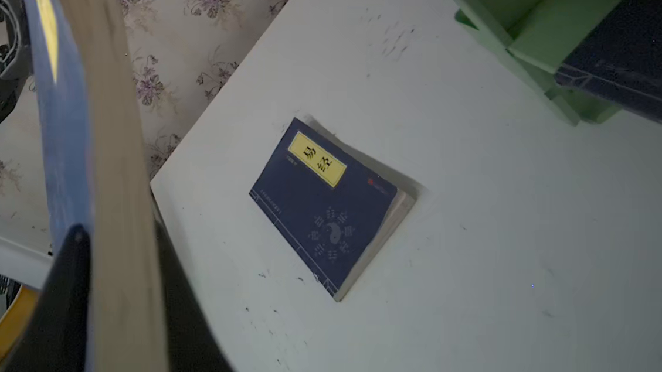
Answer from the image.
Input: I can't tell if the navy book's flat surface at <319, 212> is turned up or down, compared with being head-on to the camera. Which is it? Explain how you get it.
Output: Normal (right, down, forward): [-0.57, -0.38, -0.73]
Result: up
